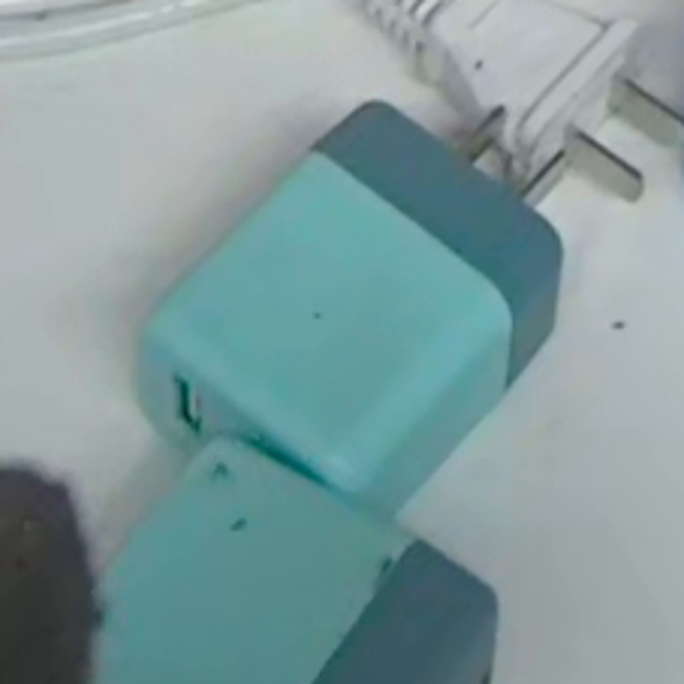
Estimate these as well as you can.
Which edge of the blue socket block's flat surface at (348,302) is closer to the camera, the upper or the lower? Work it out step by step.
Normal (right, down, forward): (-0.01, -0.50, -0.87)
Result: lower
